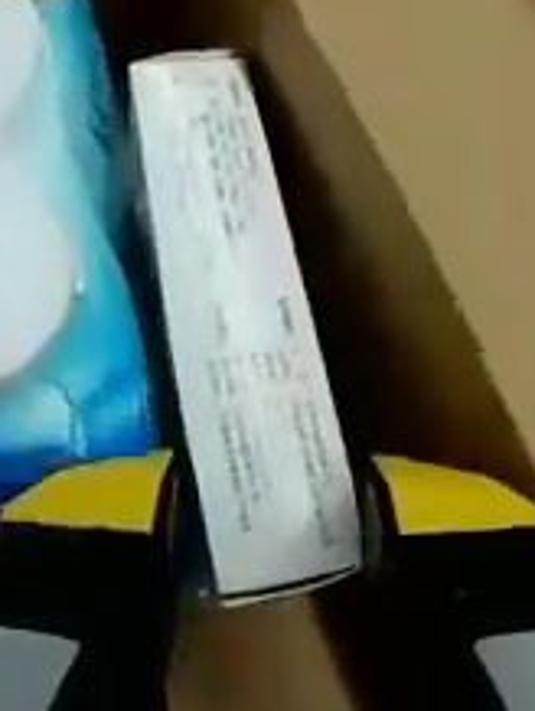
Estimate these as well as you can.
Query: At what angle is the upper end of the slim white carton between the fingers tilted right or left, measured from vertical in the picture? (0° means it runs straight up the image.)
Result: 12 degrees left
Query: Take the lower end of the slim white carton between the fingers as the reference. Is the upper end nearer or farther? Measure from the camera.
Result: Farther
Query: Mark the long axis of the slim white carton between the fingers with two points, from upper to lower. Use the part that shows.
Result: <180, 51> and <297, 592>
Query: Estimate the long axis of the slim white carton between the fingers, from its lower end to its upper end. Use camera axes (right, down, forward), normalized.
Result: [-0.21, -0.91, 0.35]
